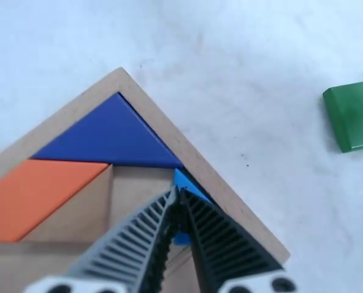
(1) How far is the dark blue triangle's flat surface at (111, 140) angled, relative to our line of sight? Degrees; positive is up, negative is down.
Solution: 12
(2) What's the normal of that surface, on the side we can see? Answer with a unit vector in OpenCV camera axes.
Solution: (0.08, -0.18, -0.98)
